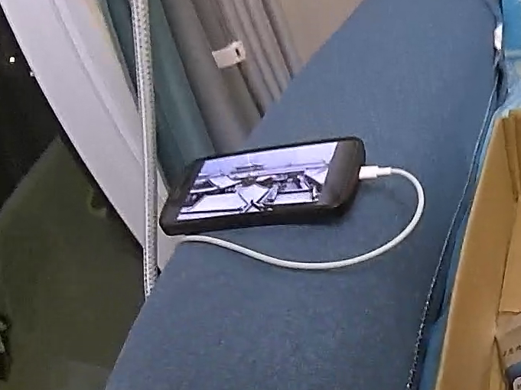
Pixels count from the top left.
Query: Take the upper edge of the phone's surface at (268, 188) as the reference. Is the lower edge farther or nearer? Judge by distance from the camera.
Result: Nearer
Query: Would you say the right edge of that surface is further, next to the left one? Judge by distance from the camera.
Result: No
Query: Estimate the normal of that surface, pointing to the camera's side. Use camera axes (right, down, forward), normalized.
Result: (-0.36, -0.72, -0.59)
